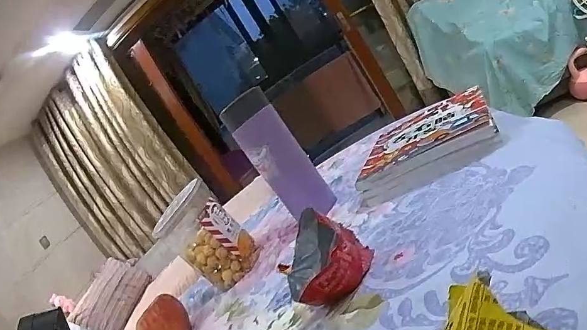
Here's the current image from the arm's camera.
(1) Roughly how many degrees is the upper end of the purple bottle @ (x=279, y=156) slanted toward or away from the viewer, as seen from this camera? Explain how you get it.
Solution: Ends: upper (x=239, y=96); lower (x=323, y=216)
Axis, lower to upper (right, down, forward): x=-0.59, y=-0.80, z=-0.12
Result: toward the viewer by 5 degrees
